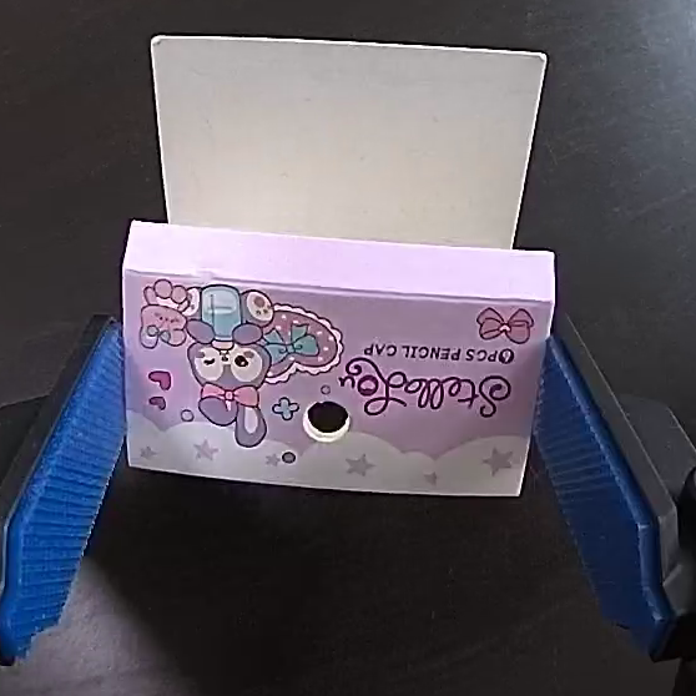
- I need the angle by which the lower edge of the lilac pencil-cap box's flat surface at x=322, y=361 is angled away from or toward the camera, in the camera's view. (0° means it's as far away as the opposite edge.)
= 25 degrees away
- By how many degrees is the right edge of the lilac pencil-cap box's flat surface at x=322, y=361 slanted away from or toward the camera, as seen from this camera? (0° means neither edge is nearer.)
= 3 degrees toward
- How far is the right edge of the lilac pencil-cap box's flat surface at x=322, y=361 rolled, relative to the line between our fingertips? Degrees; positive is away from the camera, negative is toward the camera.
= -3
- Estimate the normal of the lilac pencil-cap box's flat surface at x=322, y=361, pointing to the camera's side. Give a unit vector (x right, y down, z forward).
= x=-0.01, y=0.41, z=-0.91
